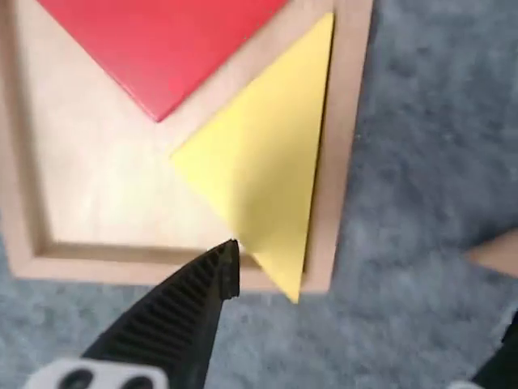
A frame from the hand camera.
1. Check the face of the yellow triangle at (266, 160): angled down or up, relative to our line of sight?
down
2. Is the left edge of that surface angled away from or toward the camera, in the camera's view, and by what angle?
5° away
